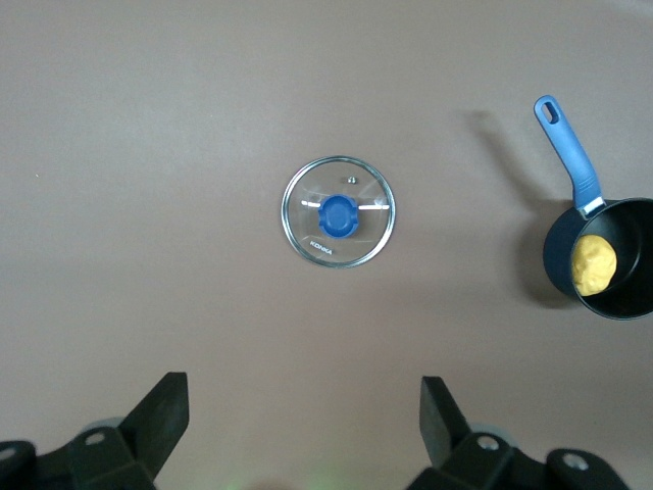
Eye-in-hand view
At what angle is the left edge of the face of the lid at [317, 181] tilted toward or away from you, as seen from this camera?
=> 2° away
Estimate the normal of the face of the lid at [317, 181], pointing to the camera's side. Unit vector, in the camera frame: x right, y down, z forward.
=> (-0.01, 0.16, -0.99)
